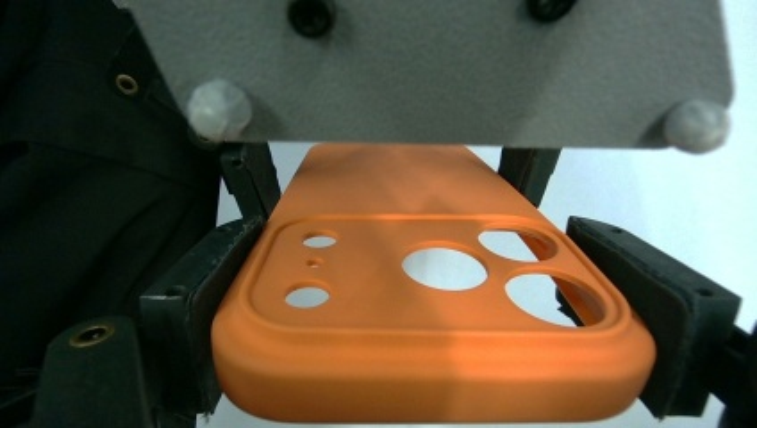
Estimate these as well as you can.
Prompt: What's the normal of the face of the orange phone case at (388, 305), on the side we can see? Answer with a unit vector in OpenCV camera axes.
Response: (0.02, -0.86, -0.51)

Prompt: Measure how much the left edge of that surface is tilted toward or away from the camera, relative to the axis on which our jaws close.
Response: 0 degrees

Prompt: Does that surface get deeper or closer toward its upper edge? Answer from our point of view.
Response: deeper

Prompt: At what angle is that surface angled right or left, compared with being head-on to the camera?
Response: 3 degrees right

